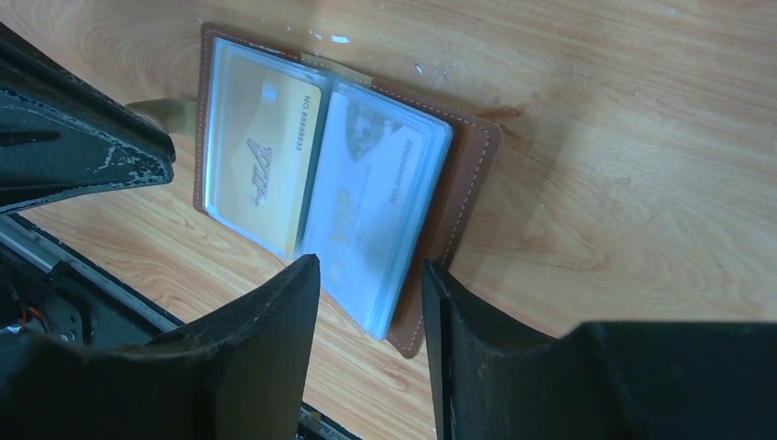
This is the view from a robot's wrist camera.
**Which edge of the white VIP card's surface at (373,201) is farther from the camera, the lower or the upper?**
The lower edge.

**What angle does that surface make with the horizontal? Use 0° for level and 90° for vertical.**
11 deg.

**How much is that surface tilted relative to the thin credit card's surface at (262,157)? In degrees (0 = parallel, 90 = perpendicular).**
7 deg.

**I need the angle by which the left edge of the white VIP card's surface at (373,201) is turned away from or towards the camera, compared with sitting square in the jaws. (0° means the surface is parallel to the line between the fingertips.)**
34 deg away from the camera.

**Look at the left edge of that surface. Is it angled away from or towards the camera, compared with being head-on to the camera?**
Away from the camera.

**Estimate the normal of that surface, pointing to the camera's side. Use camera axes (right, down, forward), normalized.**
(-0.56, 0.21, -0.80)

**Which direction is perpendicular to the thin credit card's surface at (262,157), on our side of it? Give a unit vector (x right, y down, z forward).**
(-0.46, 0.25, -0.85)

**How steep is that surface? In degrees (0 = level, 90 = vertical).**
5 deg.

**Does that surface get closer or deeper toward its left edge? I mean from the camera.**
Deeper.

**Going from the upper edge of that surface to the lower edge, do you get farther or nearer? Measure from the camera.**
Farther.

